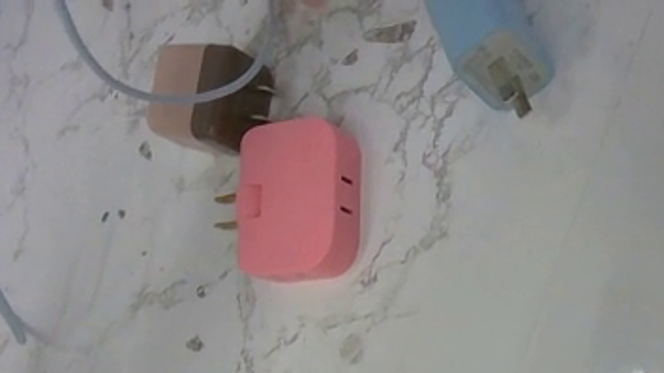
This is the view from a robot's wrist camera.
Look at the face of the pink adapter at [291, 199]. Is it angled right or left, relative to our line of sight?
left
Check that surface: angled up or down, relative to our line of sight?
up
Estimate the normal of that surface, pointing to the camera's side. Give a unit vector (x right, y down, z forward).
[-0.64, -0.29, -0.71]
